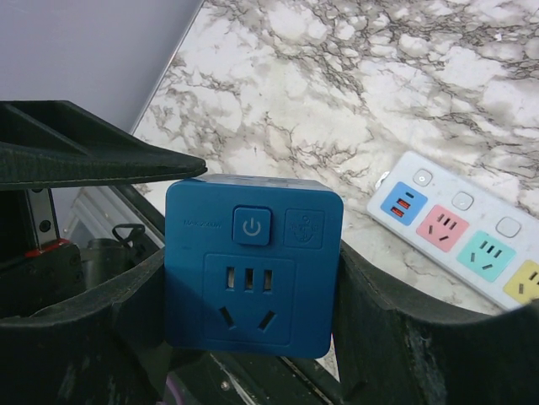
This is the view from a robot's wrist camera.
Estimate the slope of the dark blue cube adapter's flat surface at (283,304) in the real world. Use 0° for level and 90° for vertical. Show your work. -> Normal (right, down, forward): x=-0.03, y=0.07, z=-1.00
Up: x=-0.49, y=-0.18, z=-0.85
Result: 32 degrees
